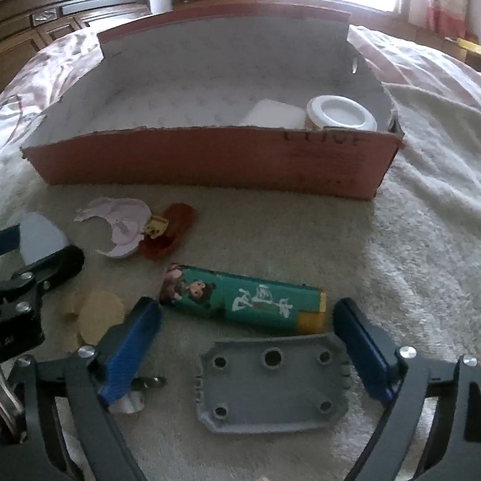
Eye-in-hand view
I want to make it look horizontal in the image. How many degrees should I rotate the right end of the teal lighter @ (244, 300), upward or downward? turn it 11 deg upward
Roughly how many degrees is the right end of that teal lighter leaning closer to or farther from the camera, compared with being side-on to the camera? 6 deg closer to the camera
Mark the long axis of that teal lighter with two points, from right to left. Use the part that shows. (326, 313) and (162, 282)
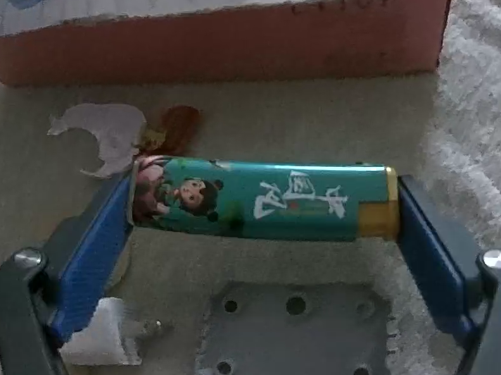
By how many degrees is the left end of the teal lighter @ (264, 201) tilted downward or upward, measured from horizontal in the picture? 4 deg upward
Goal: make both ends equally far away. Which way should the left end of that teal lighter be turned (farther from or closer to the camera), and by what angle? turn it 4 deg closer to the camera
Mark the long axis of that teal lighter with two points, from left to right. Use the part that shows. (130, 188) and (399, 205)
